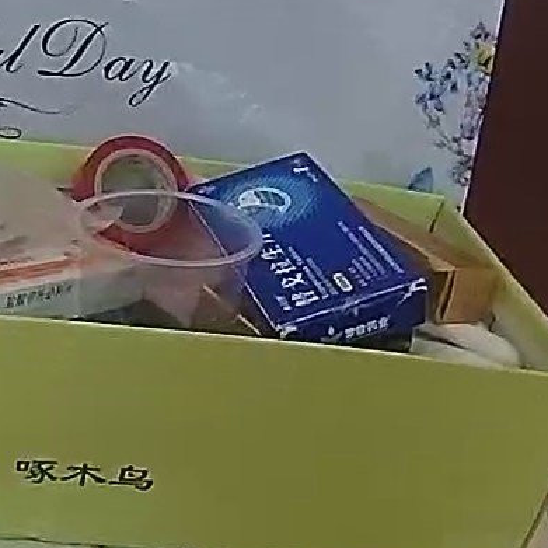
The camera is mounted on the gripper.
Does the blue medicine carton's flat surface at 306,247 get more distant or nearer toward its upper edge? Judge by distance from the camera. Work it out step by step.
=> Normal (right, down, forward): (-0.13, -0.82, -0.56)
Result: more distant
